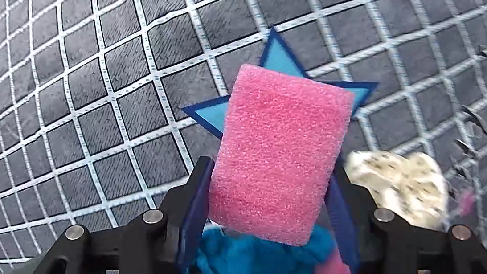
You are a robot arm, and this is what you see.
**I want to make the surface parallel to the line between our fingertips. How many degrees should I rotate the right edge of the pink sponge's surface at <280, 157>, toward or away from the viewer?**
Turn it away from the viewer by 5 deg

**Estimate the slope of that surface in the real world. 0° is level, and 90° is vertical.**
6 deg

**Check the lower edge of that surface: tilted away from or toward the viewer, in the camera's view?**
Away

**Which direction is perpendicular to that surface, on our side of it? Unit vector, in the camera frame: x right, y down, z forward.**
x=-0.16, y=0.14, z=-0.98

